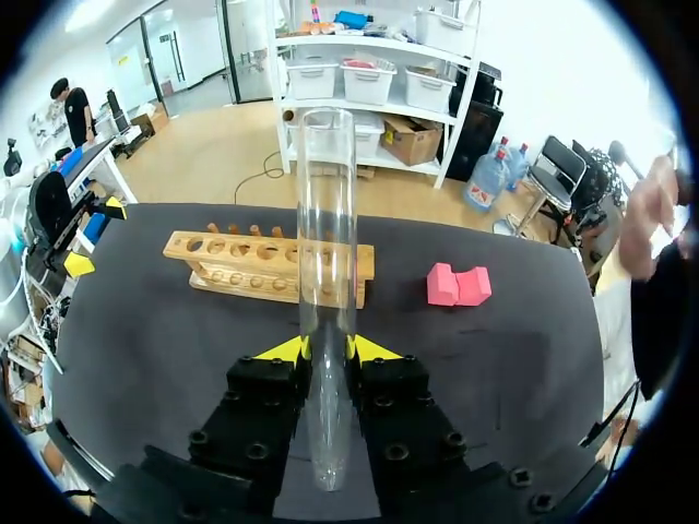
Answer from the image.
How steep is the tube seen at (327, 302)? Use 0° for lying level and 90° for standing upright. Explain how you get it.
Ends: lower (332, 490); upper (326, 108)
Axis, upper to lower (right, down, forward): x=0.01, y=1.00, z=-0.02
Up: x=0.08, y=-0.53, z=-0.84
Result: 31 degrees
